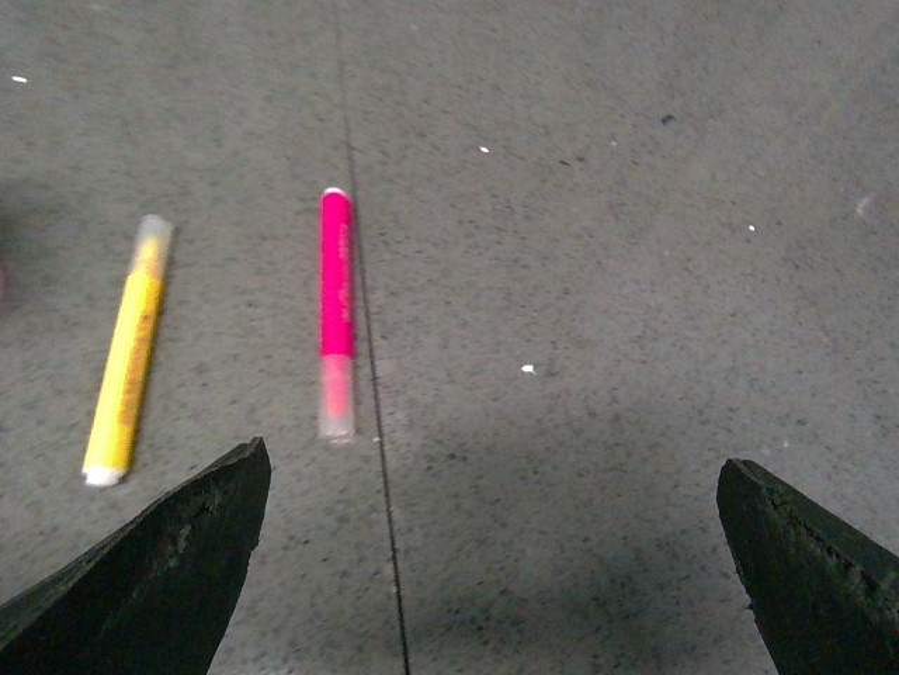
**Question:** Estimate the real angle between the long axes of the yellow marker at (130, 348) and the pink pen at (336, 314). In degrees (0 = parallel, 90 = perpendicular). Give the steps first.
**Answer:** Ends: lower (101, 486); upper (159, 216)
Axis, upper to lower (right, down, forward): (0.09, 0.86, -0.50)
Other ends: upper (335, 187); lower (338, 438)
Other axis, lower to upper: (-0.10, -0.89, 0.44)
Result: 4°

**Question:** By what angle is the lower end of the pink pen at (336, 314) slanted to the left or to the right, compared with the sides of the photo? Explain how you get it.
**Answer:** Ends: lower (338, 438); upper (335, 187)
Result: 1° to the right

